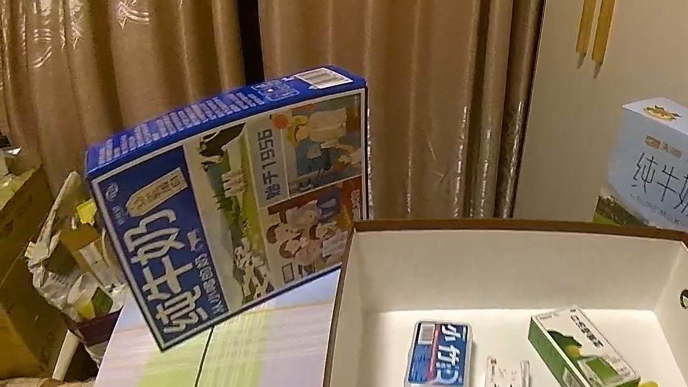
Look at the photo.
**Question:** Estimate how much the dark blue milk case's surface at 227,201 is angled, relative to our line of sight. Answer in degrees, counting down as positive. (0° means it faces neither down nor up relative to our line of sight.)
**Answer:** 24

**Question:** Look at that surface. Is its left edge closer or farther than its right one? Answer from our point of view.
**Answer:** Closer.

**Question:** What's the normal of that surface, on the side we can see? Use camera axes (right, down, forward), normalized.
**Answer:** x=0.44, y=0.40, z=-0.80

